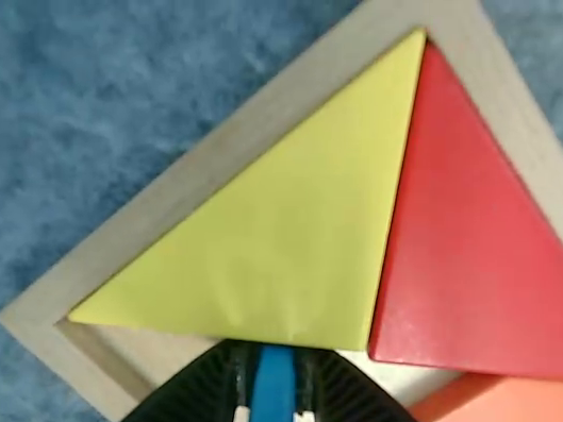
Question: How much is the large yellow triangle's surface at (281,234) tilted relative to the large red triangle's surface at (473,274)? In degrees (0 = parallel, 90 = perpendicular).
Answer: 2°.

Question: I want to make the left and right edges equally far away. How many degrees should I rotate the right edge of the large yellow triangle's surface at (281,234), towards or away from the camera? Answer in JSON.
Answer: {"turn": "away", "degrees": 5}

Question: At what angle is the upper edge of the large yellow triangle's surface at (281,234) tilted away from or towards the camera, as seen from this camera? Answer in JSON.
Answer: {"direction": "towards", "degrees": 18}

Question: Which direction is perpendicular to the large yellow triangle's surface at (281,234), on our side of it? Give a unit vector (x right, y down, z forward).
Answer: [-0.09, 0.26, -0.96]

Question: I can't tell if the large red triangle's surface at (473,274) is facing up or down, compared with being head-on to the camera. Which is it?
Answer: Down.

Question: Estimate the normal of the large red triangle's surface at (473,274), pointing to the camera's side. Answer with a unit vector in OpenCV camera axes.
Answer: [-0.07, 0.24, -0.97]

